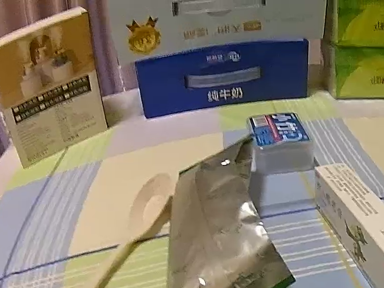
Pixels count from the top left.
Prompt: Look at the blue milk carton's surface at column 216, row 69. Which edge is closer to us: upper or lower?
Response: the upper edge

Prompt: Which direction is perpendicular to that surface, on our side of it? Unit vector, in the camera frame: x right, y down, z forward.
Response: (-0.02, 0.38, -0.92)

